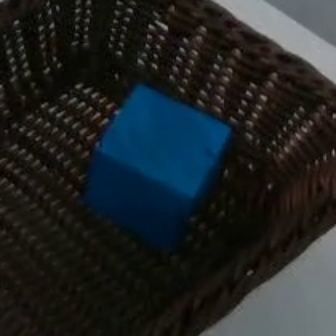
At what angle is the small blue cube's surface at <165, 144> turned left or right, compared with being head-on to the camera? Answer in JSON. {"direction": "right", "degrees": 18}
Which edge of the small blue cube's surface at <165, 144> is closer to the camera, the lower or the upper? lower
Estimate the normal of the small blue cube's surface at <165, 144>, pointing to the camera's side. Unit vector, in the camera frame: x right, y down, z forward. x=0.27, y=-0.51, z=-0.82
